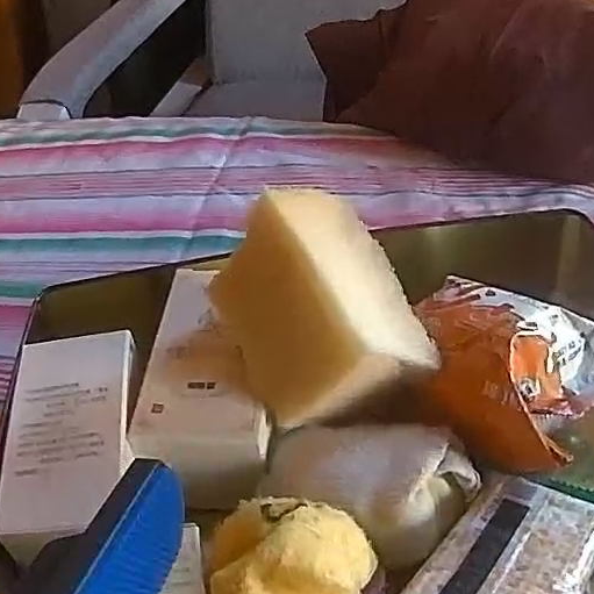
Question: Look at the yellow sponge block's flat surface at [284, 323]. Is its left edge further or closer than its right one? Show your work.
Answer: Normal (right, down, forward): [-0.62, 0.18, -0.76]
Result: further

